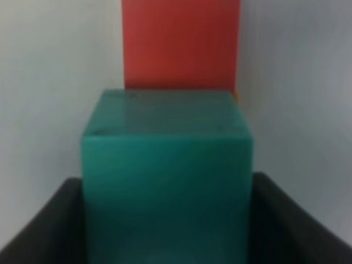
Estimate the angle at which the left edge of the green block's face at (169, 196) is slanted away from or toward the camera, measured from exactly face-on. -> toward by 4 degrees
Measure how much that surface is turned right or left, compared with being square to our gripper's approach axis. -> left by 1 degree
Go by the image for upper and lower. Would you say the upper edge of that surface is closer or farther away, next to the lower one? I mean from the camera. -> closer
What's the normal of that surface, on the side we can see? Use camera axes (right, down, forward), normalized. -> [0.08, 0.26, -0.96]
